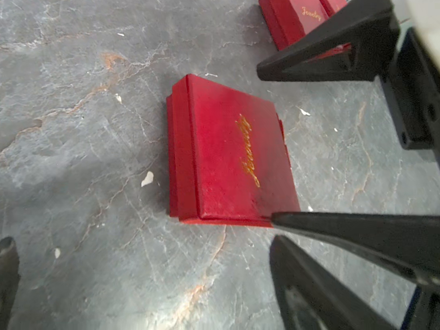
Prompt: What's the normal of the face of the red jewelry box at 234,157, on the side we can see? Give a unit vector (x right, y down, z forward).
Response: (0.68, -0.25, -0.69)

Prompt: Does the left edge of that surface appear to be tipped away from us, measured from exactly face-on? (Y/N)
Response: N

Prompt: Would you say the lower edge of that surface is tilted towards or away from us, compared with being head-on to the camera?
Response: Towards us

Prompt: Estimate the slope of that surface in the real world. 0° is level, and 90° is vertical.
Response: 1°

